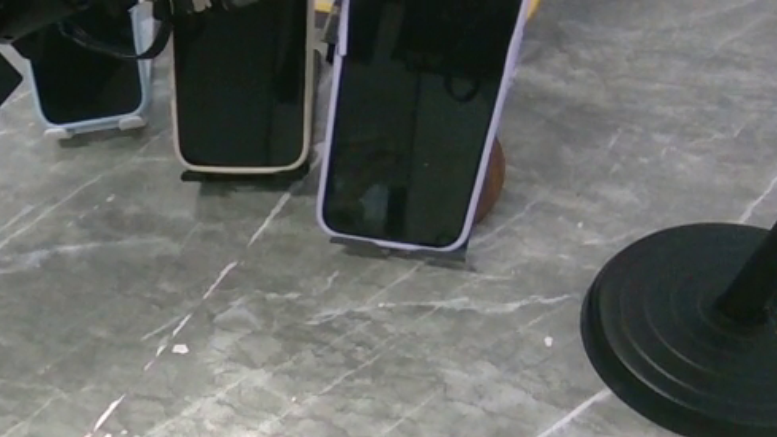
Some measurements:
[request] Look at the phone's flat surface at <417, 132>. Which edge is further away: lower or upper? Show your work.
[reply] Normal (right, down, forward): [-0.05, 0.36, -0.93]
Result: lower
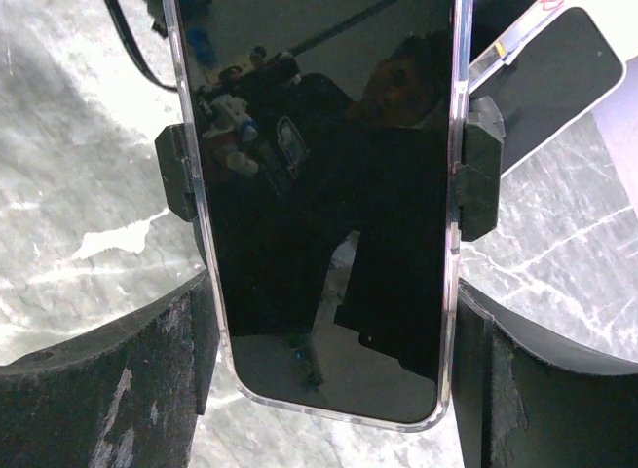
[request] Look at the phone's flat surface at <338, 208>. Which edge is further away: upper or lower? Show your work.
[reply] Normal (right, down, forward): [-0.28, 0.35, -0.90]
Result: lower
